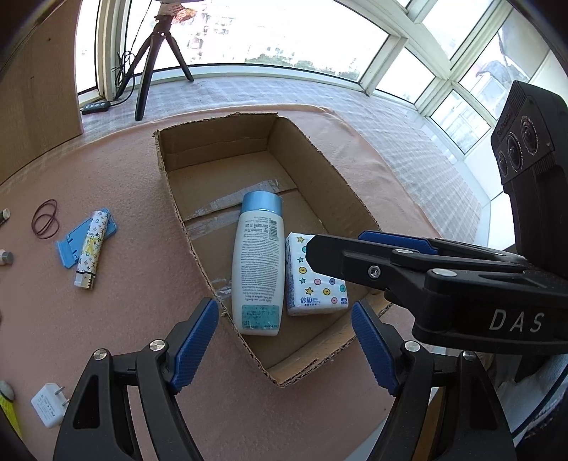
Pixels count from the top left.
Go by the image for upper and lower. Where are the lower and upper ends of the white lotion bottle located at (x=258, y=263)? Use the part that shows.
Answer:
(x=255, y=335) and (x=263, y=191)
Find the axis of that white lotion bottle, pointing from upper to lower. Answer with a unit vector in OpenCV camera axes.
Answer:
[0.00, 0.85, -0.52]
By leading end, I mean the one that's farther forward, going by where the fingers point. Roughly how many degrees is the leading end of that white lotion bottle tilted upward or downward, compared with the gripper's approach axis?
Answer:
up by 46 deg
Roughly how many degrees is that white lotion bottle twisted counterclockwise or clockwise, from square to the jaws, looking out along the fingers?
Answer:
0 deg
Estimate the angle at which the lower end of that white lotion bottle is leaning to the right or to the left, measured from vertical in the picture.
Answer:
left by 3 deg
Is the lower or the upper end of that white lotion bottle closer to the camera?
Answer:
lower
